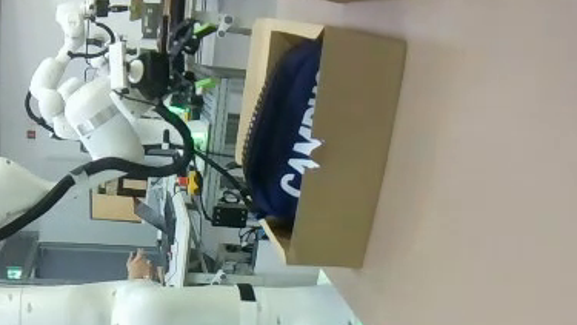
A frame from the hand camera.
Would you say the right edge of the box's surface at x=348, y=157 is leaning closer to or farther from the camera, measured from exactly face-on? Farther.
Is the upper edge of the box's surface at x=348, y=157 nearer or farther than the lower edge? Nearer.
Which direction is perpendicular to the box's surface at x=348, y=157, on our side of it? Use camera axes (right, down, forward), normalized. (0.28, 0.28, -0.92)
